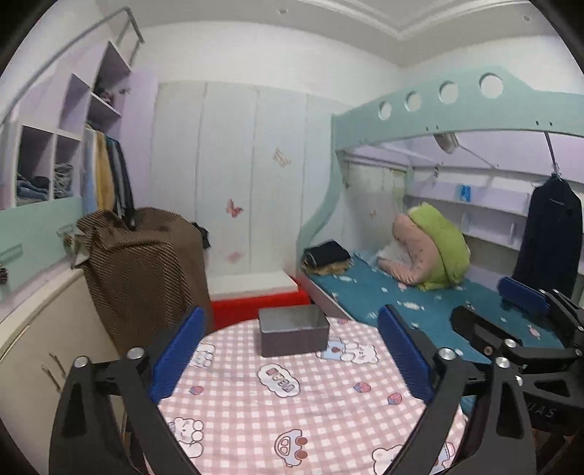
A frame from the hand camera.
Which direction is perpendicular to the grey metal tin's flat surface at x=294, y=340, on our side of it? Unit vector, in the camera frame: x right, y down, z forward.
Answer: x=0.19, y=0.20, z=-0.96
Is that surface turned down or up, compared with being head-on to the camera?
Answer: Down.
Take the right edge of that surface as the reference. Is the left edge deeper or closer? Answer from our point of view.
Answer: Closer.
